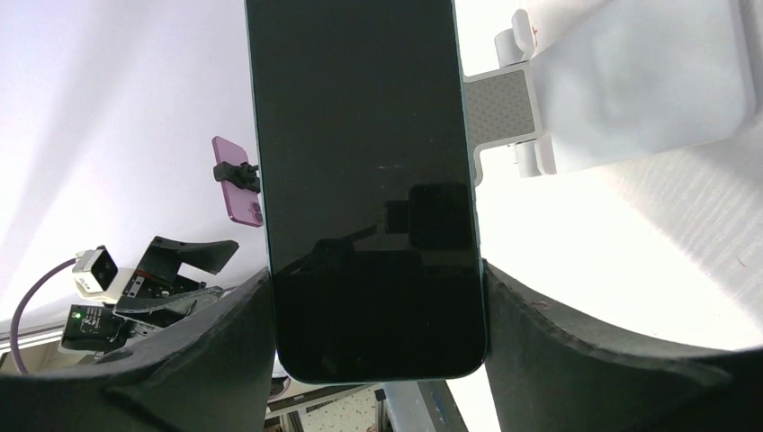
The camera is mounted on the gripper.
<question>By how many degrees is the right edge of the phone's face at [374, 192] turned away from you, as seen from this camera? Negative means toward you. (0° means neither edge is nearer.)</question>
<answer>-3</answer>
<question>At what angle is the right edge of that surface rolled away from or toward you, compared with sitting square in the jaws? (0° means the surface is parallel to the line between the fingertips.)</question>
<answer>toward by 2 degrees</answer>
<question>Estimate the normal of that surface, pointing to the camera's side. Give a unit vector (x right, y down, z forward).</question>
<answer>(-0.04, 0.01, -1.00)</answer>
